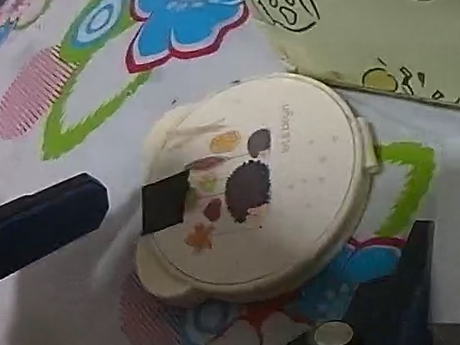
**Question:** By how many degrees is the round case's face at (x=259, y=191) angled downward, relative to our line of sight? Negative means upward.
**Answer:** -32

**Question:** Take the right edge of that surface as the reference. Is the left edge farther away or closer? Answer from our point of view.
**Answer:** Farther away.

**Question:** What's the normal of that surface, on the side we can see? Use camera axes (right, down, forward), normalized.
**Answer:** (-0.45, -0.52, -0.73)

